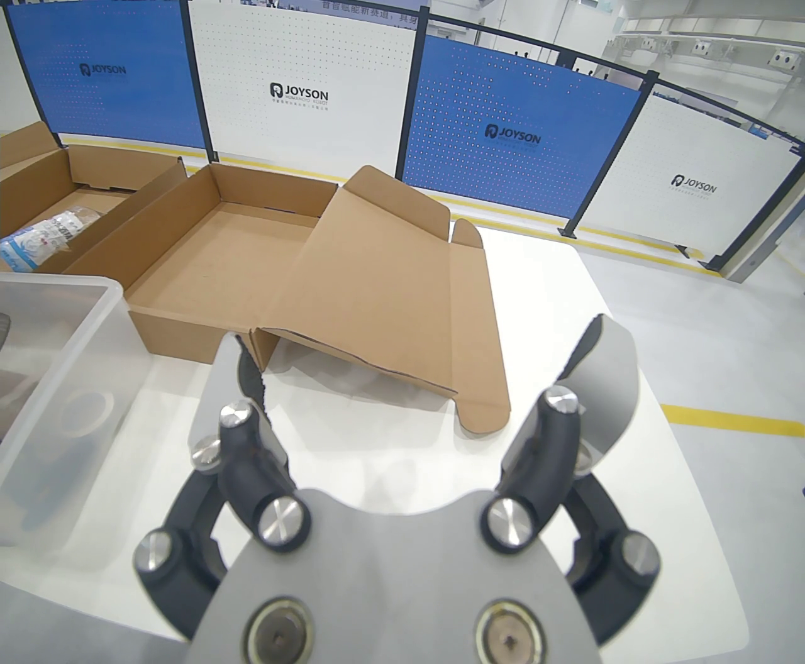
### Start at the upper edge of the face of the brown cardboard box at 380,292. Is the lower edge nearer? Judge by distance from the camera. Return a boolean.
True

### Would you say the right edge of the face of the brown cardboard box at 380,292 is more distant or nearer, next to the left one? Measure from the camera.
More distant

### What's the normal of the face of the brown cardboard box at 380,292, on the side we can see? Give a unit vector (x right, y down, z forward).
[0.45, -0.58, -0.68]

